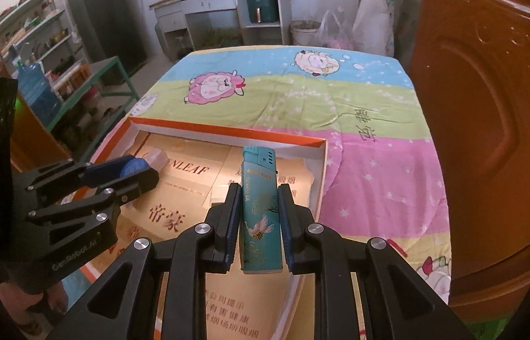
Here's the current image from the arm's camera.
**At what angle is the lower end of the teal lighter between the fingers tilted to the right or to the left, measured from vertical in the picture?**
To the right by 3 degrees.

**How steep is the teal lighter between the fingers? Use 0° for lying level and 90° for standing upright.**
8 degrees.

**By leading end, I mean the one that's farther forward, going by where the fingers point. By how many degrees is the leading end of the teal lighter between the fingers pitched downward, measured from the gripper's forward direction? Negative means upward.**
-40

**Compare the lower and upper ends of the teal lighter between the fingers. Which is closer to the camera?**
The lower end.

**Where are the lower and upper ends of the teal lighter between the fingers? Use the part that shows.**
(x=264, y=273) and (x=257, y=145)

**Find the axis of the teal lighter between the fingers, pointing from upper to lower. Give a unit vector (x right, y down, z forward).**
x=0.06, y=0.90, z=-0.43

